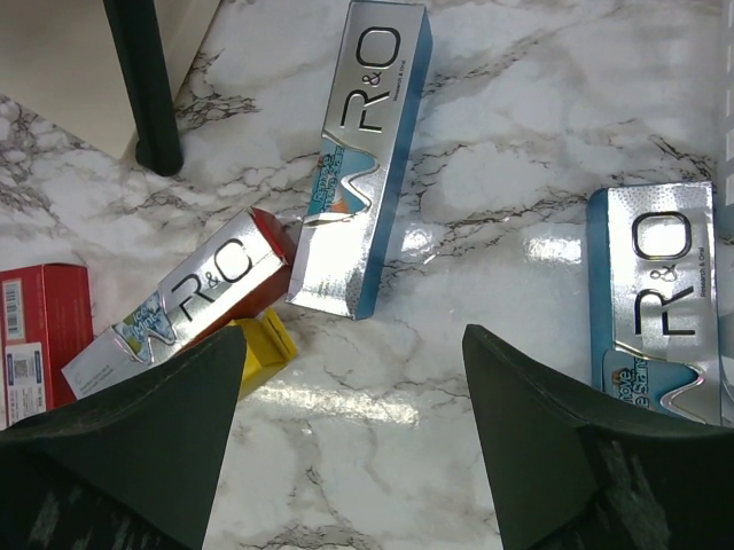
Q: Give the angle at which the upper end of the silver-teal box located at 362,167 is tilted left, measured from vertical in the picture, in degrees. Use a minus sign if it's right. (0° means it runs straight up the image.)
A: -13
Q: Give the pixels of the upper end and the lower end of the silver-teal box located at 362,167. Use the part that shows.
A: 402,0 and 328,312
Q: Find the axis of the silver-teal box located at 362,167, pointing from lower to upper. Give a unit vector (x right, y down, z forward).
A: (0.23, -0.97, -0.04)
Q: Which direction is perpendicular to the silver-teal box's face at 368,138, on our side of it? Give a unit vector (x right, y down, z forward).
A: (-0.29, -0.02, -0.96)
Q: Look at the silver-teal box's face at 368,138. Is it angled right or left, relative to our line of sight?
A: Left
